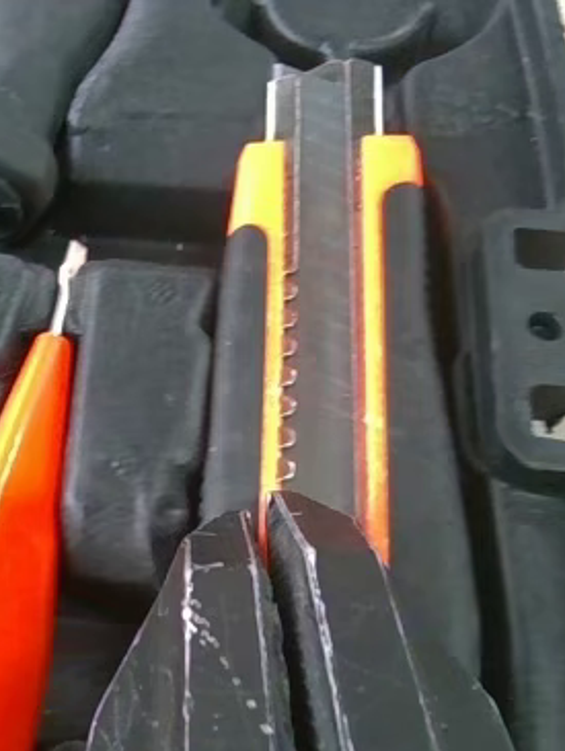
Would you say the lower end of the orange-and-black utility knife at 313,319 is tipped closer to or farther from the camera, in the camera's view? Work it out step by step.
Ends: lower 288,549; upper 340,60
Axis, upper to lower (right, down, forward): [-0.09, 0.83, -0.55]
Result: closer to the camera
